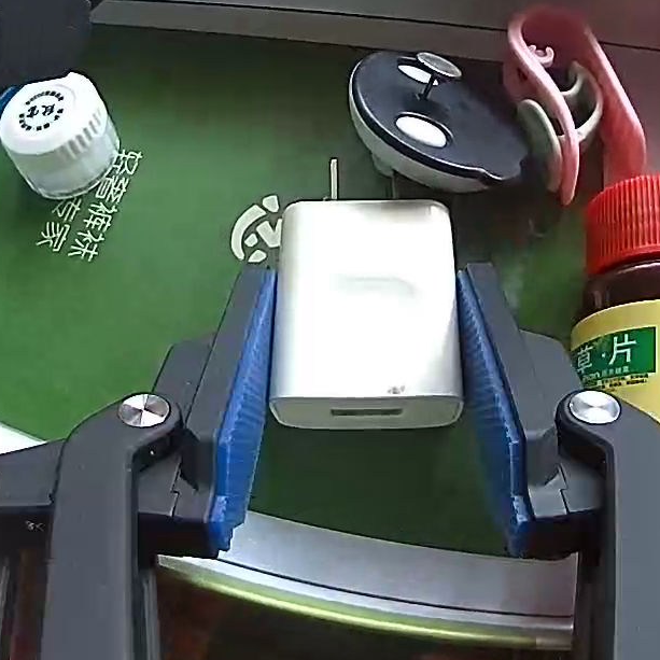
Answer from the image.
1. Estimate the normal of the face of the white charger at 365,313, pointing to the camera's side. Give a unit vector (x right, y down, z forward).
[-0.03, -0.39, -0.92]
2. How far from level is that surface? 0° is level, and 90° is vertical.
4°.
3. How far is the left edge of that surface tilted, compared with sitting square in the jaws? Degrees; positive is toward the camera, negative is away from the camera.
0
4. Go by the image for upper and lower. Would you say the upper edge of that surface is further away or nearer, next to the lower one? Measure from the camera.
Further away.
